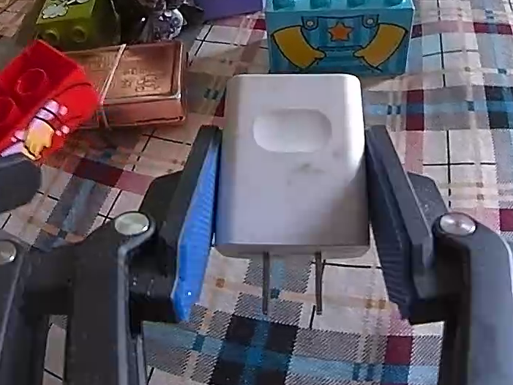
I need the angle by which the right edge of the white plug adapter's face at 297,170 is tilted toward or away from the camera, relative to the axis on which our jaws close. 3 degrees toward the camera
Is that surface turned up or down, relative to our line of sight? Up
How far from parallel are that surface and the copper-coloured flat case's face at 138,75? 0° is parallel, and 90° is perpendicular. 18 degrees
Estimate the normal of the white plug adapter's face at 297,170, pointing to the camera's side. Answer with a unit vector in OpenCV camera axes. [-0.12, -0.25, -0.96]
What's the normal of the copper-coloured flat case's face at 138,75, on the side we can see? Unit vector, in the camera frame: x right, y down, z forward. [-0.07, -0.54, -0.84]
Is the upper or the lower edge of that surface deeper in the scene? The upper edge
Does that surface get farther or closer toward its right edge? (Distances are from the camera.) Closer
